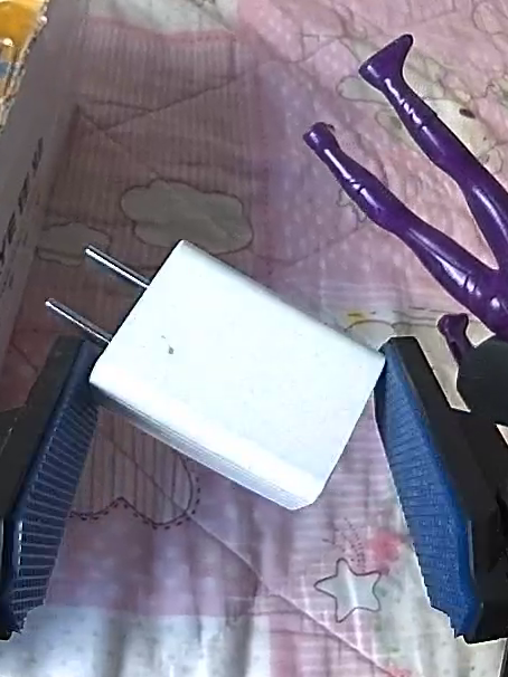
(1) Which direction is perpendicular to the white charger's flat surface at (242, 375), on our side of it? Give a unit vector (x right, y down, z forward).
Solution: x=0.14, y=-0.26, z=-0.96
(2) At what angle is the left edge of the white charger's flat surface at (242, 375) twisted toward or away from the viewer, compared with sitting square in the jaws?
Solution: Toward by 6°.
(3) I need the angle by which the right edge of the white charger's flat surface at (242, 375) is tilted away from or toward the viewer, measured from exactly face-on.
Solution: Away by 7°.
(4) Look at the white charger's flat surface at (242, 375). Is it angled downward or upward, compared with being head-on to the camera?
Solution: Up.
